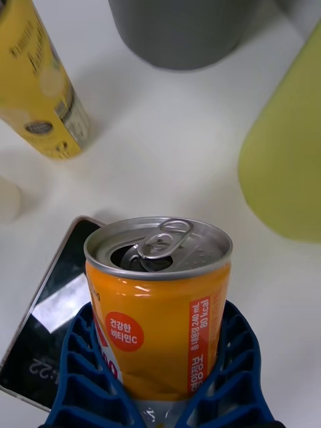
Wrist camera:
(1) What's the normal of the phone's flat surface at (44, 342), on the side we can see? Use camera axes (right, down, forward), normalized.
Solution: [0.01, -0.11, -0.99]
